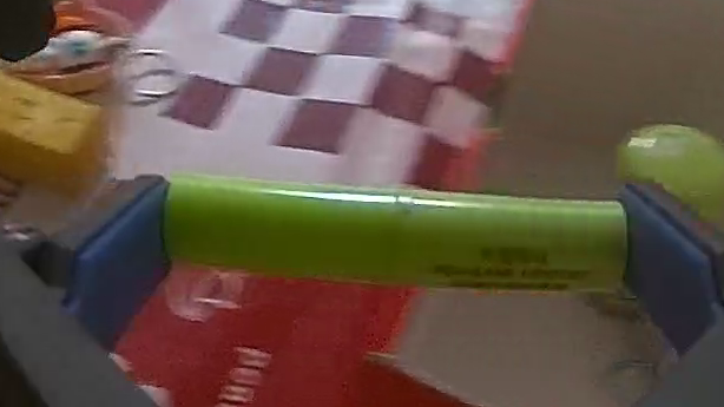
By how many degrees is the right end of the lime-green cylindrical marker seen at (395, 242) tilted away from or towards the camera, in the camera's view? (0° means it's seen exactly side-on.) 3 degrees away from the camera
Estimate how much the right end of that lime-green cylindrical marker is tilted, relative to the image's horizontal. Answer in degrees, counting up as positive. -4
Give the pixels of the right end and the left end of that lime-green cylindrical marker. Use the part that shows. (626, 251) and (164, 220)
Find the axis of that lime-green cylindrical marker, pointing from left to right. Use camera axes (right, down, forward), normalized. x=1.00, y=0.07, z=0.00
